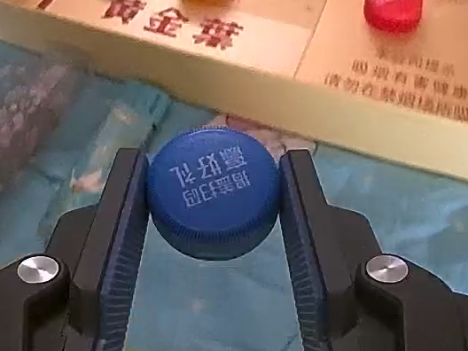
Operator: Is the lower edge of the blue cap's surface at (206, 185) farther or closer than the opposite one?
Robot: closer
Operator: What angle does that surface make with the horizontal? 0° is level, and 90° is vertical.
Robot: 8°
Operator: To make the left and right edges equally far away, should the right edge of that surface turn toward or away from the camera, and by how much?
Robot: turn it away from the camera by 5°
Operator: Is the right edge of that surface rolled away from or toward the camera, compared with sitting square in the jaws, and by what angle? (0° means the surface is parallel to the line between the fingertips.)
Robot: toward by 3°
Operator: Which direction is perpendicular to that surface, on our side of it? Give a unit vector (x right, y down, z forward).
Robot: (-0.03, -0.43, -0.90)
